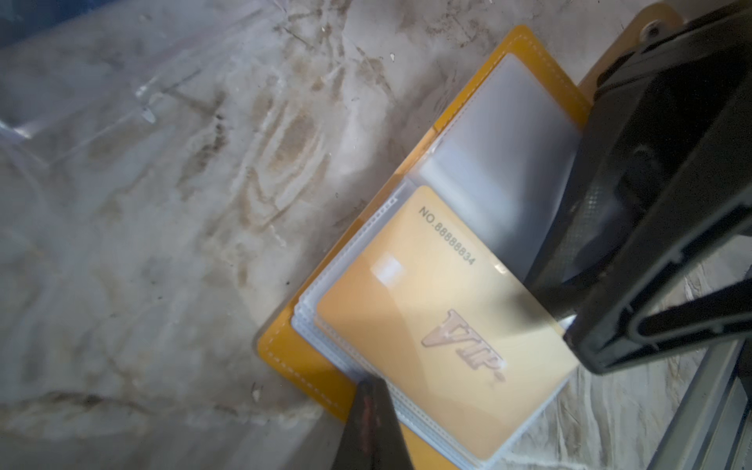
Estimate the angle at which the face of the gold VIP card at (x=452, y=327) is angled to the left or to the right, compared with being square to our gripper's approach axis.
To the right by 1 degree
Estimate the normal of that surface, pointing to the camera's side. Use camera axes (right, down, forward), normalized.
[0.05, 0.05, -1.00]
